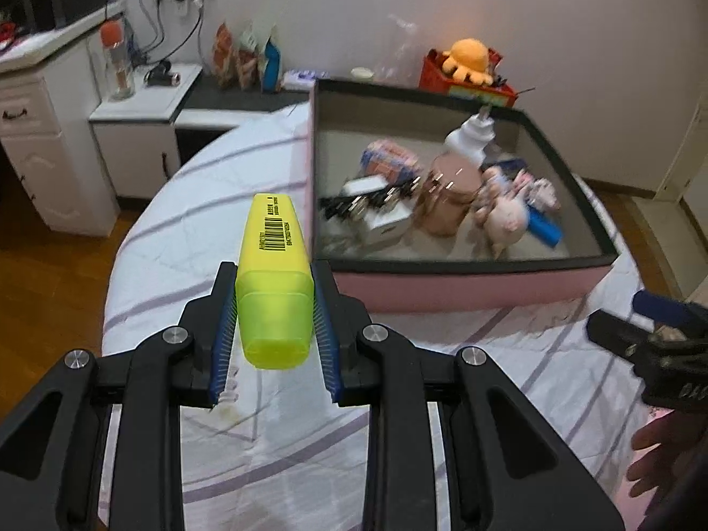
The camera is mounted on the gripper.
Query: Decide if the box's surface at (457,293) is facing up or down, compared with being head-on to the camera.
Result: down
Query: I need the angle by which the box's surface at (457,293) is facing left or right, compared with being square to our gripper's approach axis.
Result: left by 6 degrees
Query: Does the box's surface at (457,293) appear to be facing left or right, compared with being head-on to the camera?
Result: right
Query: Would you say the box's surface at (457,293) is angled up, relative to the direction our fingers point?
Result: no
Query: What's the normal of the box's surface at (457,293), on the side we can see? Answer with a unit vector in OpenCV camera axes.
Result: x=0.07, y=0.83, z=-0.55
